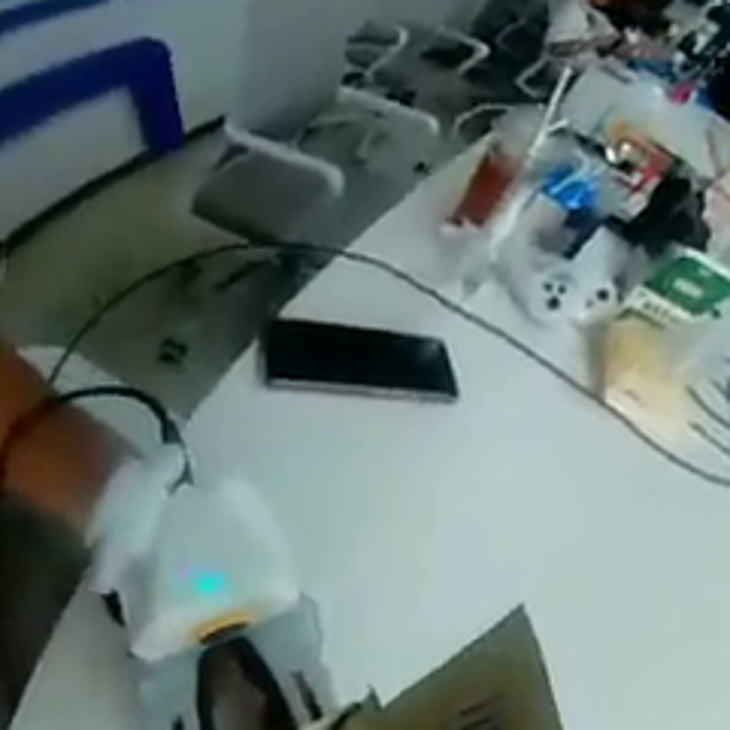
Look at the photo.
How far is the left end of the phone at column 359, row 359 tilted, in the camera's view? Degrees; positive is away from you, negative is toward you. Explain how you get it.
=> Ends: left column 258, row 349; right column 461, row 373
Axis, right to left (right, down, forward): (-0.94, -0.14, -0.30)
Result: -17
